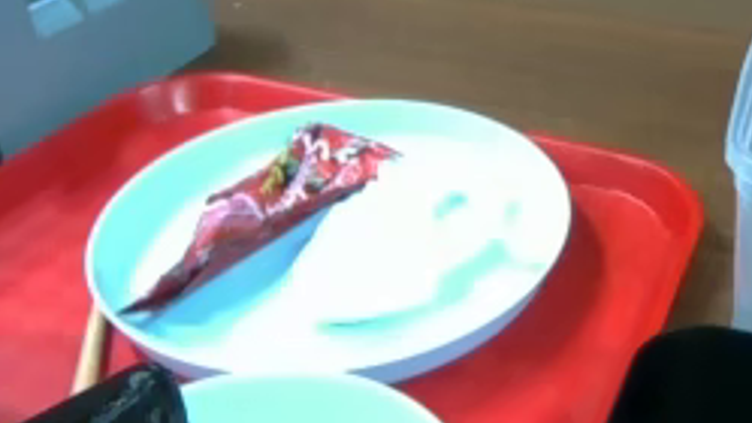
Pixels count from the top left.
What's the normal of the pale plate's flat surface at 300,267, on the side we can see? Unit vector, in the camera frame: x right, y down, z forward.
x=-0.11, y=-0.78, z=-0.61
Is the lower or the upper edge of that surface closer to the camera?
lower
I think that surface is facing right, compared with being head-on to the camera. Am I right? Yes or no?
no
